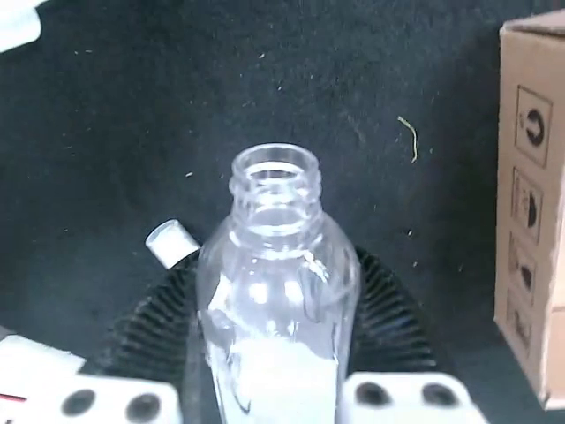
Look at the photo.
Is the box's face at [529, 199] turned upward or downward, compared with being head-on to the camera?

Down.

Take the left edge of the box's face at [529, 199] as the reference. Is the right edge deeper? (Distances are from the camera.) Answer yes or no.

No.

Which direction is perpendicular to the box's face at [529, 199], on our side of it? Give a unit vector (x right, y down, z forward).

(-0.98, 0.16, 0.15)

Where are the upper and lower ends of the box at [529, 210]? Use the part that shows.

[529, 16] and [524, 404]

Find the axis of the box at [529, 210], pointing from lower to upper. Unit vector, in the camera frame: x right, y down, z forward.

(-0.21, -0.90, -0.38)

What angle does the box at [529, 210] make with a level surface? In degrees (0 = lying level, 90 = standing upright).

6°.

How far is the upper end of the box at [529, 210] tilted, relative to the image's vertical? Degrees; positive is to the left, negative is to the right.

-1

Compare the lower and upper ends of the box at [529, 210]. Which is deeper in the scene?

Lower.

